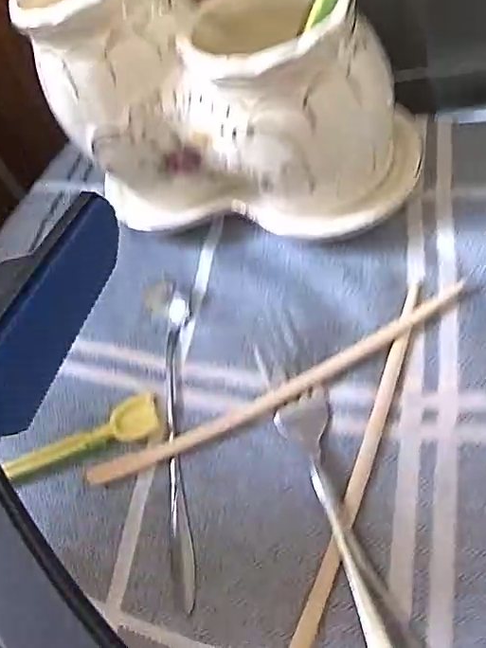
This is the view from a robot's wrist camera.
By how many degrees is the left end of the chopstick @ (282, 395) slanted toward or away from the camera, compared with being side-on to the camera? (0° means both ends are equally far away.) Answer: away by 5 degrees
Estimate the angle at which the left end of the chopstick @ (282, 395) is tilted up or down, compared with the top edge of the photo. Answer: down by 28 degrees
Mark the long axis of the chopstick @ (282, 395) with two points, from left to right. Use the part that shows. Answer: (87, 481) and (466, 283)
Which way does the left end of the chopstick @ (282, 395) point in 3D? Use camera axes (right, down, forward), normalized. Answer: [-0.87, 0.48, 0.08]
